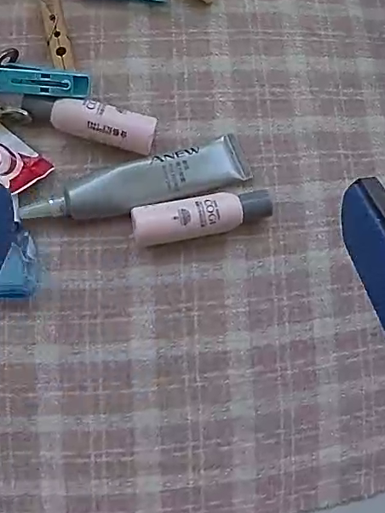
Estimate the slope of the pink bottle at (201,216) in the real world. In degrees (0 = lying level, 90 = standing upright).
4°
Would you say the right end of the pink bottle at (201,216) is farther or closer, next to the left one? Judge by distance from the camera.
farther
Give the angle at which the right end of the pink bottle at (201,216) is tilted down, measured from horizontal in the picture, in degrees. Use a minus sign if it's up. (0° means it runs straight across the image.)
-12
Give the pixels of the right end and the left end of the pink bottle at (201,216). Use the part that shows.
(271,200) and (131,230)
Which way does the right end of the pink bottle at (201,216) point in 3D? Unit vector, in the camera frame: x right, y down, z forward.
(0.94, -0.22, 0.24)
